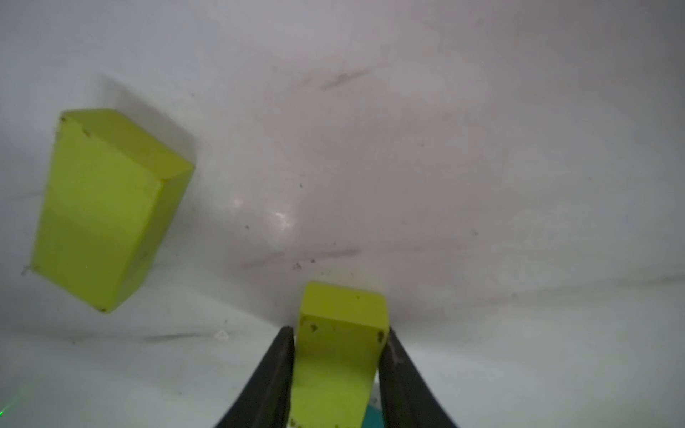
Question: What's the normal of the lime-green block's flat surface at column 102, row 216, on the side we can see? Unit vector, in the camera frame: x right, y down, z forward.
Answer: [-0.06, 0.41, -0.91]

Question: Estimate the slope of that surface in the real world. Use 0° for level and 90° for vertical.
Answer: 0 degrees.

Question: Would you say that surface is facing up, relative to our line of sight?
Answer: No.

